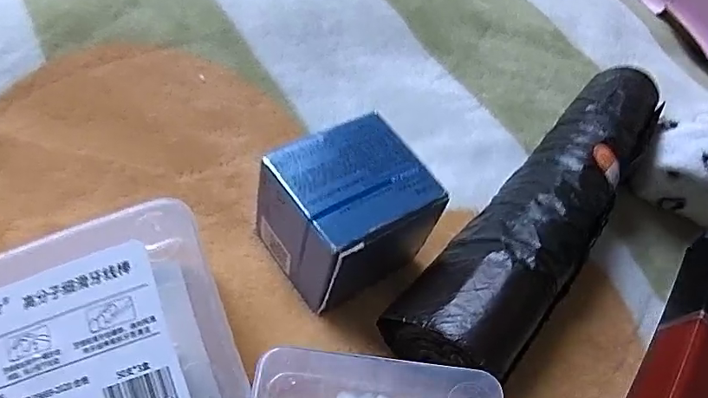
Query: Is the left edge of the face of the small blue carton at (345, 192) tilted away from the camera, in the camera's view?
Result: no
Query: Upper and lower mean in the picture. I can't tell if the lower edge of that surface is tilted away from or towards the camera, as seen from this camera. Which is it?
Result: towards
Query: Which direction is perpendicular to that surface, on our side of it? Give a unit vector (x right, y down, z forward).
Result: (0.20, -0.56, -0.81)
